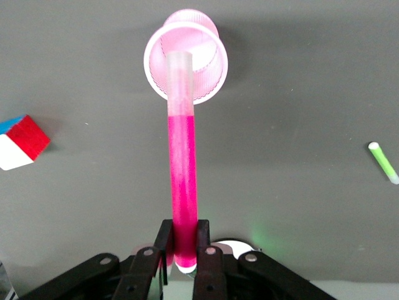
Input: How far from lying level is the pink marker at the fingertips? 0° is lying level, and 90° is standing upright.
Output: 35°.
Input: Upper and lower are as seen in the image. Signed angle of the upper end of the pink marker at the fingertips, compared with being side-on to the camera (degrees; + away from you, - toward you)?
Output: -7
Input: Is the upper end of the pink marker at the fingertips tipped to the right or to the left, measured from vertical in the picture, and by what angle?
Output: 2° left.
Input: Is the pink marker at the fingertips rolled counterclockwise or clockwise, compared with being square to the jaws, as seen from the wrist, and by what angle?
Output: 1° CCW.
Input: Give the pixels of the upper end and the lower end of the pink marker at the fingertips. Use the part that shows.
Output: (178, 51) and (187, 272)
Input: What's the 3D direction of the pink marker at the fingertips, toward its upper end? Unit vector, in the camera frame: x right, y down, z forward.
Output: [-0.04, -1.00, -0.05]
